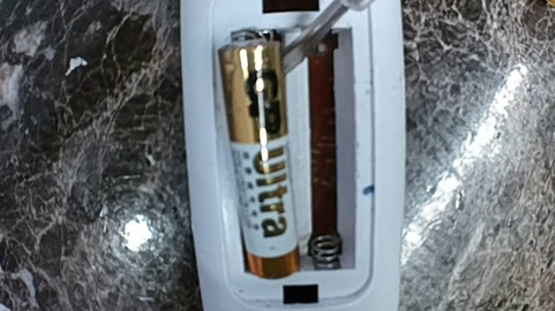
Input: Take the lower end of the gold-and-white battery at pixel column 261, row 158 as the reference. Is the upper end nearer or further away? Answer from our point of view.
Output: Nearer.
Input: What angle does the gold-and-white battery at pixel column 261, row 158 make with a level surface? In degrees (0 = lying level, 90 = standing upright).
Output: 9°.
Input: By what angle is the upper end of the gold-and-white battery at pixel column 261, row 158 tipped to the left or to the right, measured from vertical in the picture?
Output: 6° left.
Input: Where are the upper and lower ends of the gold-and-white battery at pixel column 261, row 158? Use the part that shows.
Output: column 250, row 38 and column 274, row 278
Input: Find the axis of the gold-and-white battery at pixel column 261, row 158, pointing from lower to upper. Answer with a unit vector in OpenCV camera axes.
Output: x=-0.08, y=-0.95, z=-0.29
